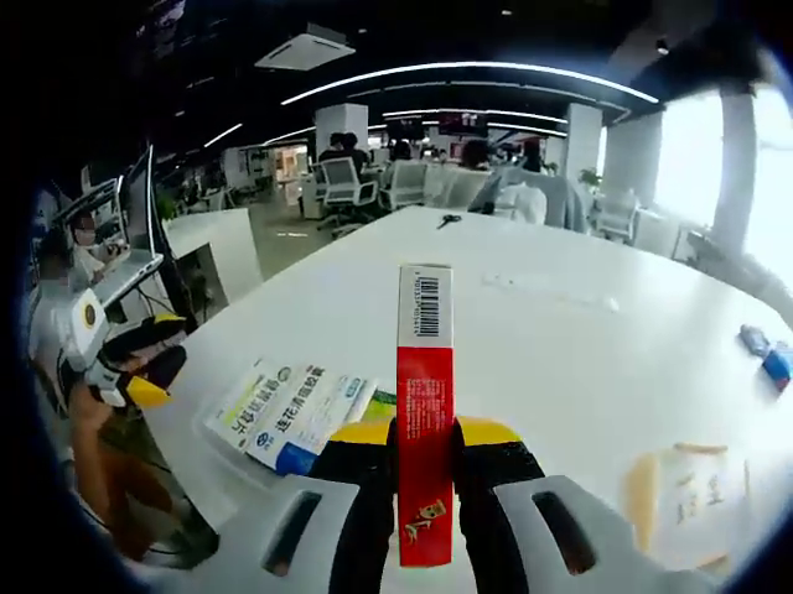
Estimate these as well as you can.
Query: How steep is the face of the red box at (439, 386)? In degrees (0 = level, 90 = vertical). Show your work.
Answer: Normal (right, down, forward): (0.00, -0.31, -0.95)
Up: (-0.04, -0.86, -0.52)
Result: 41 degrees
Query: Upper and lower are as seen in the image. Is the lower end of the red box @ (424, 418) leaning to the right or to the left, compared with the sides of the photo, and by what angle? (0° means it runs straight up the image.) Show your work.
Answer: Ends: lower (422, 567); upper (425, 264)
Result: left by 1 degree
